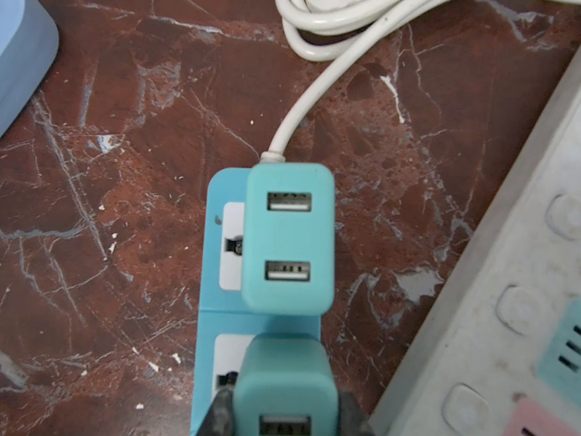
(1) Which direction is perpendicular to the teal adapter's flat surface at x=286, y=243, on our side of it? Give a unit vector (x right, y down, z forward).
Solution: (0.00, -0.14, -0.99)
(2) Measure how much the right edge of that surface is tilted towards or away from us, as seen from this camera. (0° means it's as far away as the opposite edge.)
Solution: towards us by 1°
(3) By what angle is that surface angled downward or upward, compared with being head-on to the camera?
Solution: upward by 4°
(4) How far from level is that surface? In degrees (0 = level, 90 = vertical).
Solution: 2°
